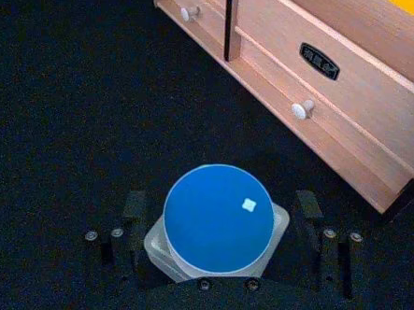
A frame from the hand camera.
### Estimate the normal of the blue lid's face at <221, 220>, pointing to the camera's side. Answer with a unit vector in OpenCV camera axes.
(-0.03, -0.50, -0.87)

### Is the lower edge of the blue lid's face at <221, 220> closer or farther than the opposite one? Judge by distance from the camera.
closer

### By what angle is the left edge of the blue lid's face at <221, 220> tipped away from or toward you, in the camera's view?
0°

